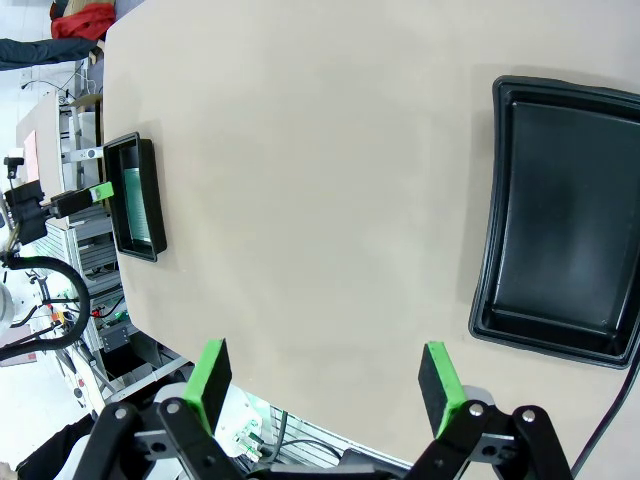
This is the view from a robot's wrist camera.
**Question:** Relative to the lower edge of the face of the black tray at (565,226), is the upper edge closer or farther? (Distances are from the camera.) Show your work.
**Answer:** Normal (right, down, forward): (-0.54, 0.23, -0.81)
Result: Closer

